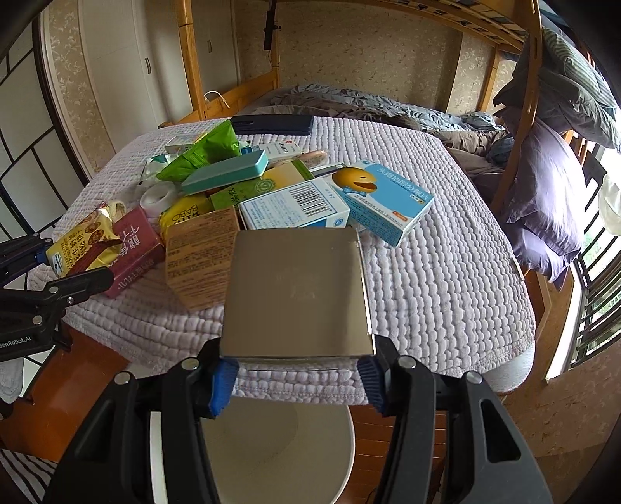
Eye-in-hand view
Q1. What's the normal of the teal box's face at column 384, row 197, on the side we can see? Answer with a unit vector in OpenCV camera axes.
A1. [0.06, -0.62, -0.78]

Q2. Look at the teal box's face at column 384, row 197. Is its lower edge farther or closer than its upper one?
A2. Closer

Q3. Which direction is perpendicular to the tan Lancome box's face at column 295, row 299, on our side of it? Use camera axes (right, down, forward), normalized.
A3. [0.02, -0.53, -0.85]

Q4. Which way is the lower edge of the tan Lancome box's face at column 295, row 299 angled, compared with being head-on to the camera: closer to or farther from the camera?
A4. Closer

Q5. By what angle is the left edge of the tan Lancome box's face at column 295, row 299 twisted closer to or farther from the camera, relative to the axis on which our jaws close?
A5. Farther by 2°

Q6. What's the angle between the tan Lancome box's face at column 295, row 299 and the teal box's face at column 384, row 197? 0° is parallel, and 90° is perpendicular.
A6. 7°

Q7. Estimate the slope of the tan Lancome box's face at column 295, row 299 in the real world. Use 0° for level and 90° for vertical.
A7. 5°

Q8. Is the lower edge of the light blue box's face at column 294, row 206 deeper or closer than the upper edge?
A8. Closer

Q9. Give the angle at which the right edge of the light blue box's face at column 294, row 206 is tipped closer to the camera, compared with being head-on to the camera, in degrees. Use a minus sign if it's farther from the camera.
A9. -1

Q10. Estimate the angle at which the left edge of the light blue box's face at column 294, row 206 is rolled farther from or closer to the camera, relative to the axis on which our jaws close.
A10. Closer by 2°

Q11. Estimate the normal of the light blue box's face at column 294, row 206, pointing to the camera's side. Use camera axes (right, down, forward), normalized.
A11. [0.07, -0.55, -0.83]

